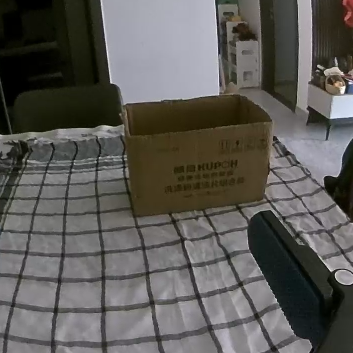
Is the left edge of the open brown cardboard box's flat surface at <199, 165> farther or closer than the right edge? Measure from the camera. Closer.
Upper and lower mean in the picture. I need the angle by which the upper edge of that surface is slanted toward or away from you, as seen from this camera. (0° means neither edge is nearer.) 32 degrees toward me.
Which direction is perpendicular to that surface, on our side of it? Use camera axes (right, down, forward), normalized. [0.15, 0.54, -0.83]
